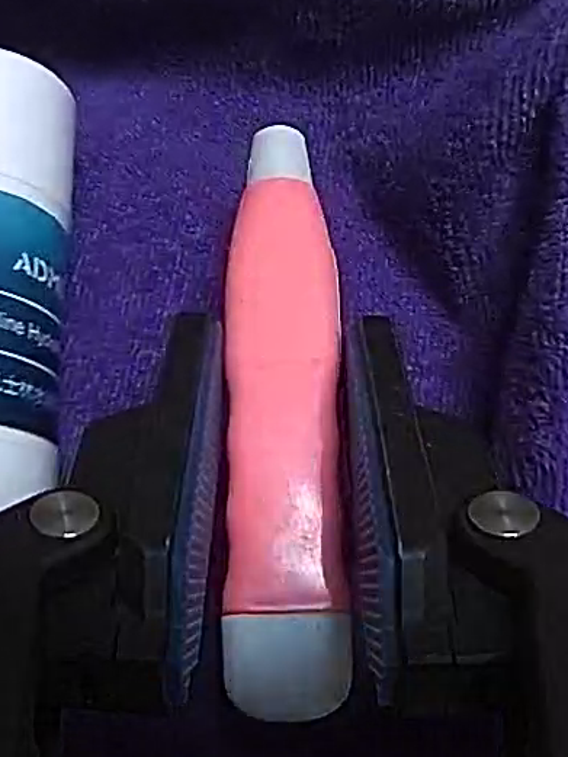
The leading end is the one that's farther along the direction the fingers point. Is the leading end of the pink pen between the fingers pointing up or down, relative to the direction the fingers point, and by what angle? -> up by 40 degrees
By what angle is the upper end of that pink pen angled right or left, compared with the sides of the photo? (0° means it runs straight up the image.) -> left by 1 degree
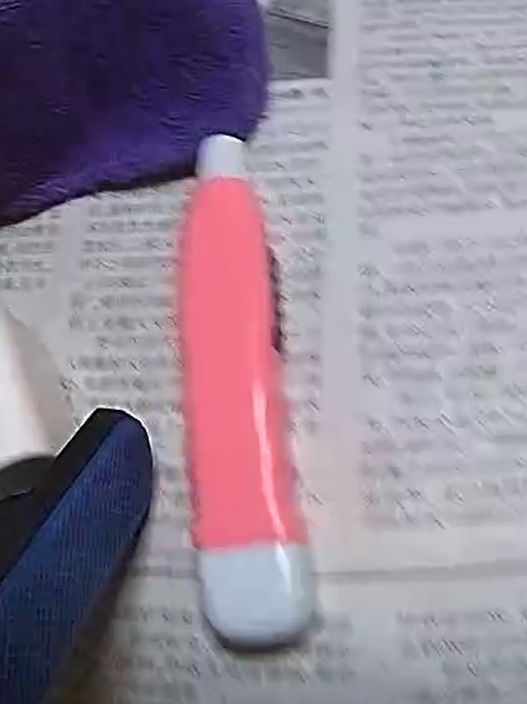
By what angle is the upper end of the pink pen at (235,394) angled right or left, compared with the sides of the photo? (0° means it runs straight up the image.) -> left by 5 degrees
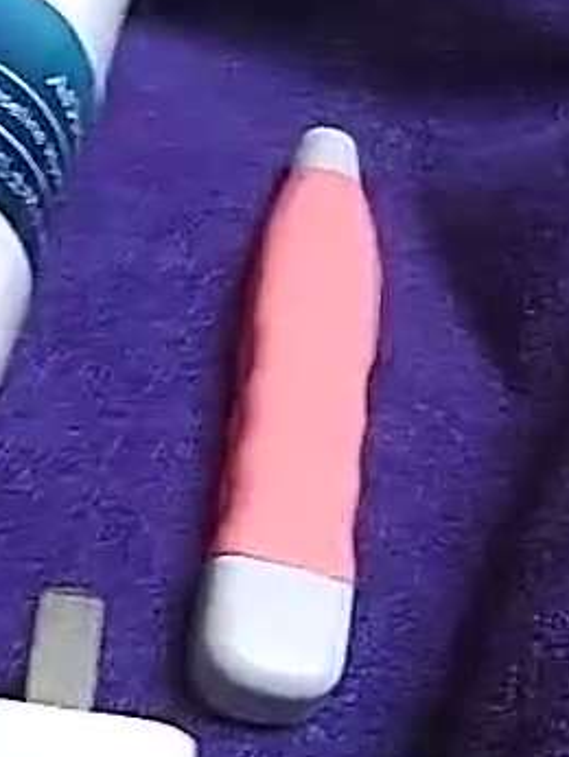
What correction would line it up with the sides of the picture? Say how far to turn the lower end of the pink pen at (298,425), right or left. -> turn it right by 7 degrees
